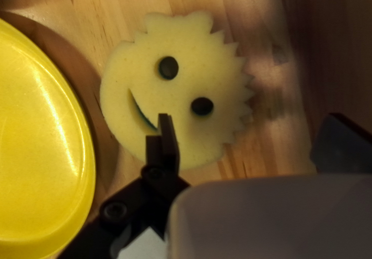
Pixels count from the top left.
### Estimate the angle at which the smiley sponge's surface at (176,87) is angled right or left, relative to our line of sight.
5° left

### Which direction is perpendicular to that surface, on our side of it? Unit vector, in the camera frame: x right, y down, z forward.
x=-0.05, y=0.27, z=-0.96

